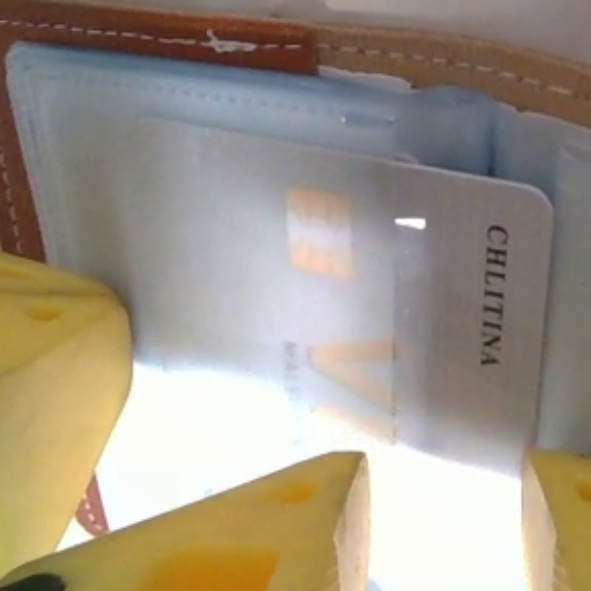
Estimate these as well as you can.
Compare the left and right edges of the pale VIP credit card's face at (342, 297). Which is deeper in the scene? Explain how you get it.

Normal (right, down, forward): (-0.54, 0.45, -0.71)
Result: The left edge.

